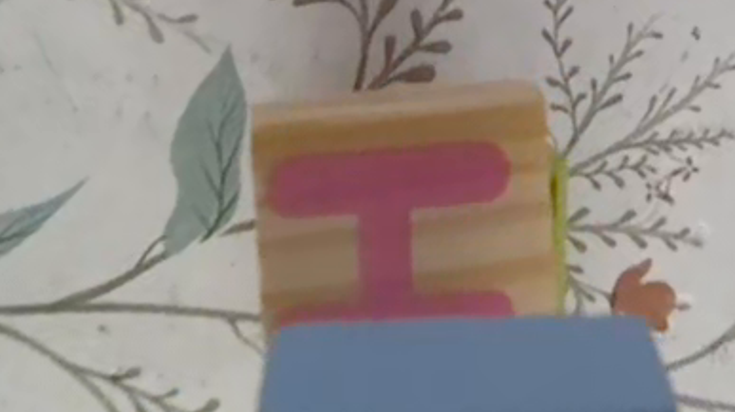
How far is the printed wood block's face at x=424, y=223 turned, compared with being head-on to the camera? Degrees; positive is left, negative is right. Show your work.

Normal (right, down, forward): [0.07, 0.15, -0.99]
Result: -6

